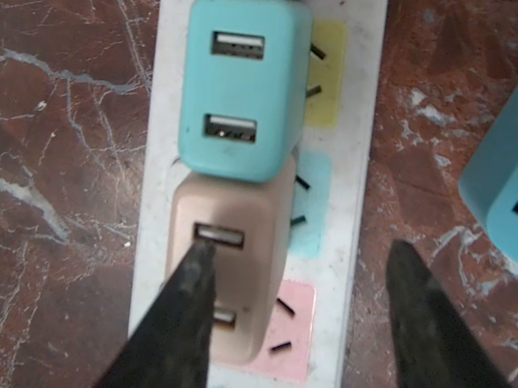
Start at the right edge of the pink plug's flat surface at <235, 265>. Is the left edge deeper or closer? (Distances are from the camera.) Deeper
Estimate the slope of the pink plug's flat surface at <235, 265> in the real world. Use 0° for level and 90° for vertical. 2 degrees
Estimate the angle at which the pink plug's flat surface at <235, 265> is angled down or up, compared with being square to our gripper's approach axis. 26 degrees up
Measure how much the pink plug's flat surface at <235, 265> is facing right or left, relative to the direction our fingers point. 6 degrees left
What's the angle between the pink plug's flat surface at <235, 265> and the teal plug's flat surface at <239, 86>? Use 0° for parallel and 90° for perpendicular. 1 degree
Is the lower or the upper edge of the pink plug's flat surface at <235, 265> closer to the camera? Upper
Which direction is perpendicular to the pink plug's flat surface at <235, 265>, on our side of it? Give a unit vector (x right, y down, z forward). x=-0.17, y=0.37, z=-0.91
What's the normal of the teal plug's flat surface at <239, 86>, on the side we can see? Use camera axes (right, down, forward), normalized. x=-0.19, y=0.37, z=-0.91
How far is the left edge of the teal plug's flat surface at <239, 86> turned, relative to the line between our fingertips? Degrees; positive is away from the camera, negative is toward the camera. 7
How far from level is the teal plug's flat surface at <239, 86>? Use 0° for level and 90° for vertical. 1 degree
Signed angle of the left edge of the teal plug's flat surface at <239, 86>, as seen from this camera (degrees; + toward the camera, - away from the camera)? -14
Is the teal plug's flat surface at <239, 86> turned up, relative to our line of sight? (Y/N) N
